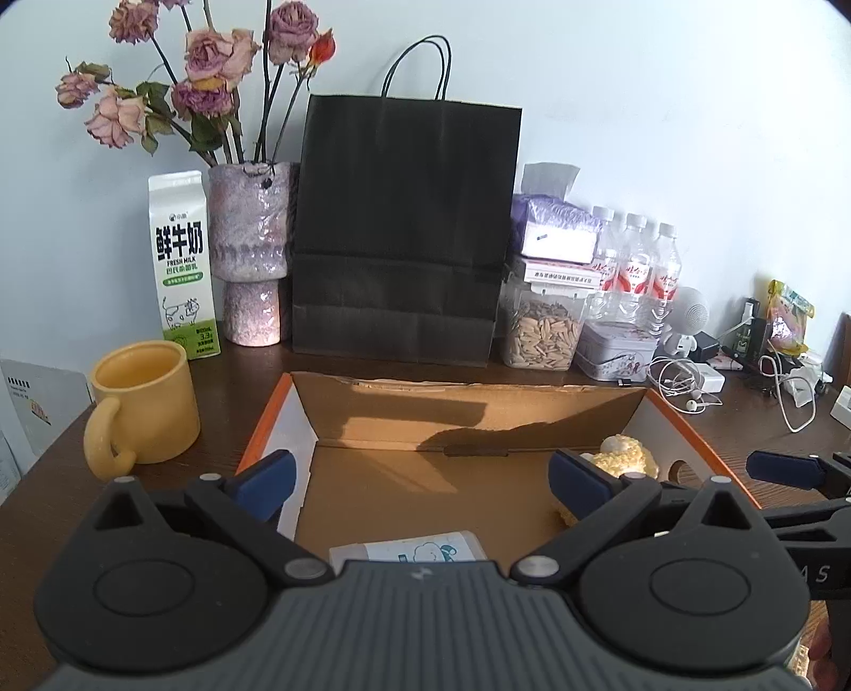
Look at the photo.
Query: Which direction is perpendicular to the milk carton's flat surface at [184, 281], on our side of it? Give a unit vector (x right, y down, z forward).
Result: (0.64, 0.35, -0.69)
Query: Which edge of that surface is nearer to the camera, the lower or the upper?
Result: upper
